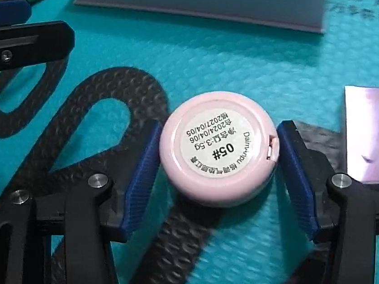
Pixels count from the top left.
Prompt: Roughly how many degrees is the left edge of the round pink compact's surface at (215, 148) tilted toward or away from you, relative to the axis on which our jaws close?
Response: 6 deg away

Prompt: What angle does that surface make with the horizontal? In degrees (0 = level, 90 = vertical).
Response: 2 deg

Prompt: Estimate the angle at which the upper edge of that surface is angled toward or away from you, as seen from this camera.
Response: 18 deg away

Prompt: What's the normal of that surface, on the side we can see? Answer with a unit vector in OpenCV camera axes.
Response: x=-0.20, y=-0.33, z=-0.92

